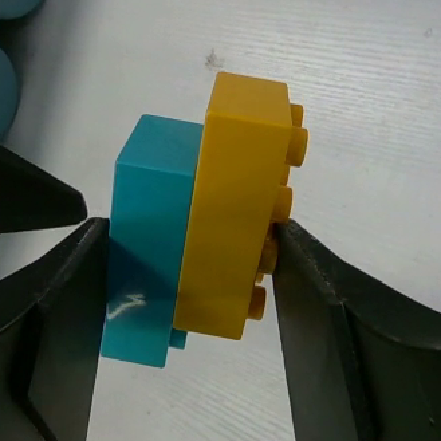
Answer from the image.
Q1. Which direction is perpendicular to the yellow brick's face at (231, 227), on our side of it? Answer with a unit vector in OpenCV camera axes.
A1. (-0.06, 0.49, -0.87)

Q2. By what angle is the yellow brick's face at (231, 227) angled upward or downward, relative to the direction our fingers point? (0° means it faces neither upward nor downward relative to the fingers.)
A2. 26° upward.

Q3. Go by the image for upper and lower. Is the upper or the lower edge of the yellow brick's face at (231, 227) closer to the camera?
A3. The upper edge.

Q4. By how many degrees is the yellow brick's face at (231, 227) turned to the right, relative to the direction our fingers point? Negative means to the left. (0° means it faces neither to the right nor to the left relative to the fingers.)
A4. -6

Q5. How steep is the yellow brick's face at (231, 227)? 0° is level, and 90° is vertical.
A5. 39°.

